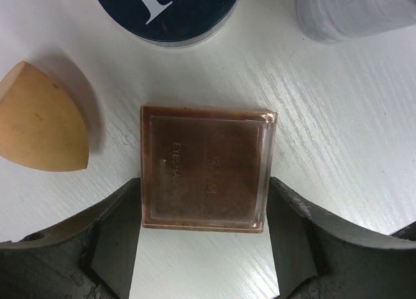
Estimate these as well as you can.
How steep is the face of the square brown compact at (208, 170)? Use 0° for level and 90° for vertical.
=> 1°
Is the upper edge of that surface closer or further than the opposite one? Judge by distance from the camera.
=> closer
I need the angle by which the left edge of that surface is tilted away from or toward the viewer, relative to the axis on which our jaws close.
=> 0°
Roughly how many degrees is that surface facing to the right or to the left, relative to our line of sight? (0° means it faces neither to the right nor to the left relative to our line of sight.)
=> 1° right
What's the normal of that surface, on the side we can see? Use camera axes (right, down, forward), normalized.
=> (0.01, 0.25, -0.97)
